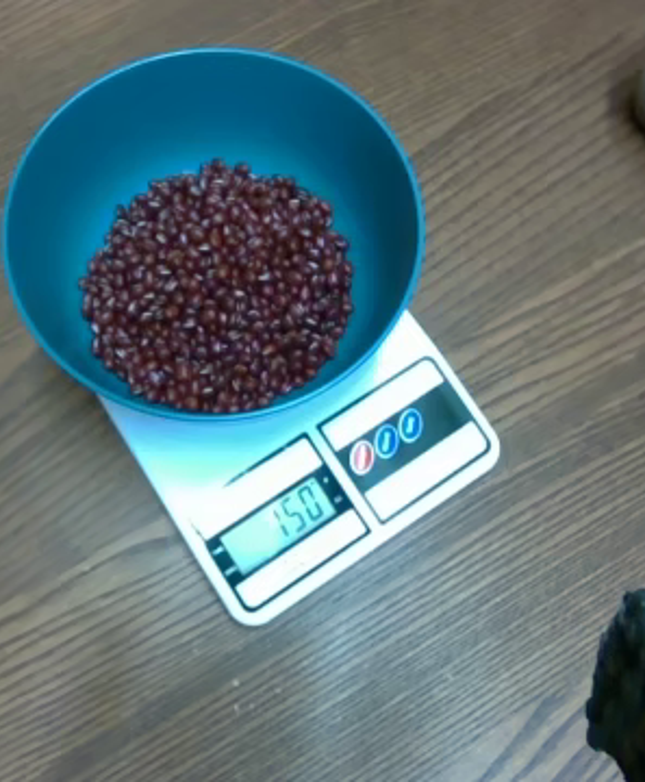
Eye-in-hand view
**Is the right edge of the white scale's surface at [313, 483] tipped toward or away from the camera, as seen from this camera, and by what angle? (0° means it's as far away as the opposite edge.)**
away from the camera by 7°

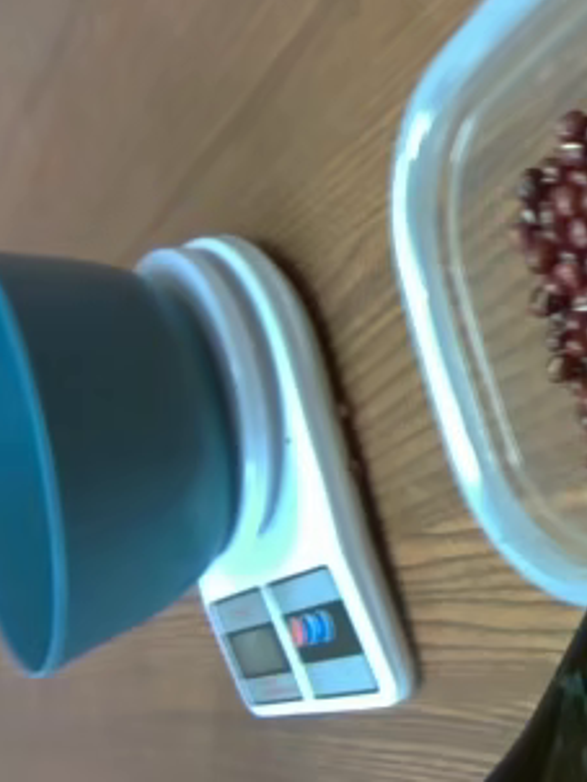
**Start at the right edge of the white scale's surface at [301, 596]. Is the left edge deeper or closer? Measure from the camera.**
deeper

